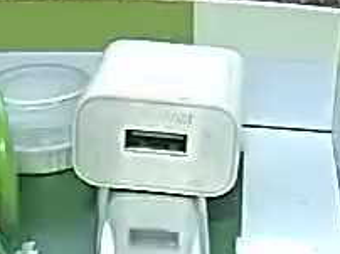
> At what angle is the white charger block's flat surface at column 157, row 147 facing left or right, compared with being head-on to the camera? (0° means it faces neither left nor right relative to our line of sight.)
7° left.
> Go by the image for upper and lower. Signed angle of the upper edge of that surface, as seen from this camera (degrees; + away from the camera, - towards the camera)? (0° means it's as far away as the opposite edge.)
-16
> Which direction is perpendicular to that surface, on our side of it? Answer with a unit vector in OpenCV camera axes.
[-0.10, 0.26, -0.96]
